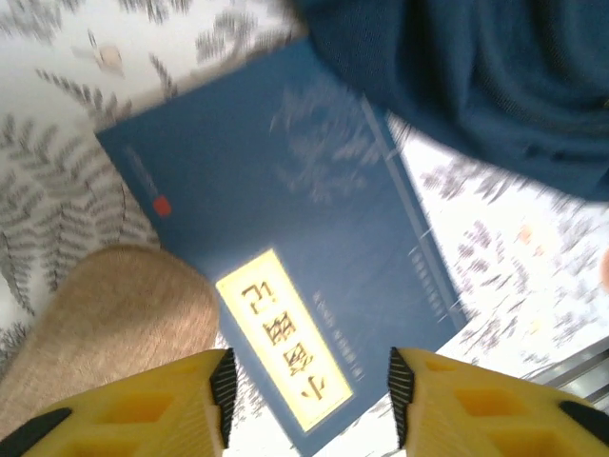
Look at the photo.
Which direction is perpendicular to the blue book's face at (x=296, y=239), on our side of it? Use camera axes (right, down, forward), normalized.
x=0.36, y=0.08, z=-0.93
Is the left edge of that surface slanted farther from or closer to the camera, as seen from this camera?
closer
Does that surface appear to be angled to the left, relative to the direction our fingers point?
no
